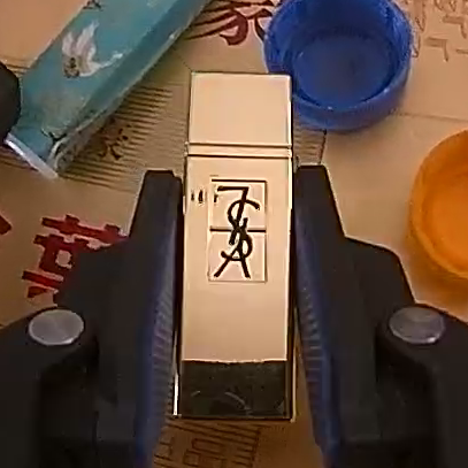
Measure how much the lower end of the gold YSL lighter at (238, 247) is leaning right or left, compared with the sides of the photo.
Left by 2°

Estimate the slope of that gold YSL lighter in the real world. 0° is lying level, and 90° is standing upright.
9°

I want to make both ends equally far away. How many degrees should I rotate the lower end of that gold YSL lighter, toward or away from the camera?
Turn it away from the camera by 10°

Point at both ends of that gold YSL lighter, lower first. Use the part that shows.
(232, 420) and (243, 73)

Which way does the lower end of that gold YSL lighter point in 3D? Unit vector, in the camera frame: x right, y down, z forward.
[-0.04, 0.98, -0.19]

